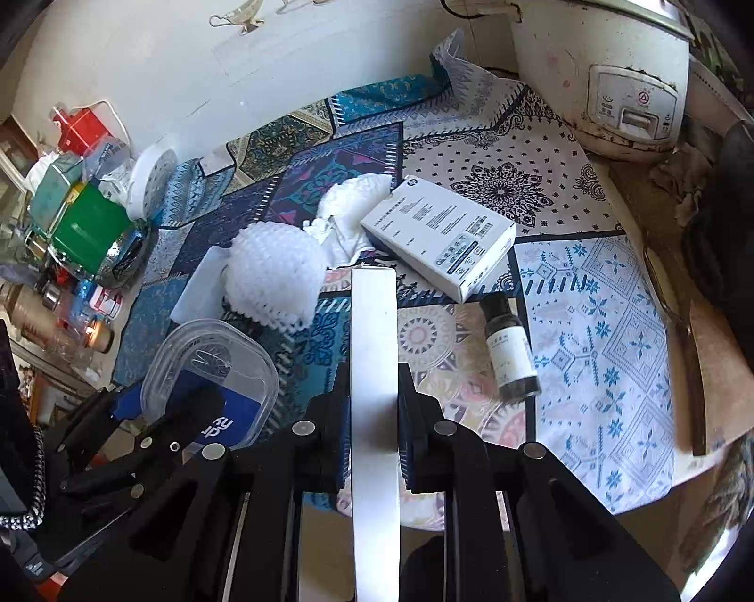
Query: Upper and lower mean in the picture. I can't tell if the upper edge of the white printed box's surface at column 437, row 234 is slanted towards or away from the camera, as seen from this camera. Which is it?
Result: Away.
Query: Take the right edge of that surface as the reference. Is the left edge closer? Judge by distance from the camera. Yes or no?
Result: No.
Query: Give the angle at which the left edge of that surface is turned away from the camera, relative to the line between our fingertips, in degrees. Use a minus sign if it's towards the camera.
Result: 21
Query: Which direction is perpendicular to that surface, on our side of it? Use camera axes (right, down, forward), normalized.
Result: [-0.33, -0.45, -0.83]
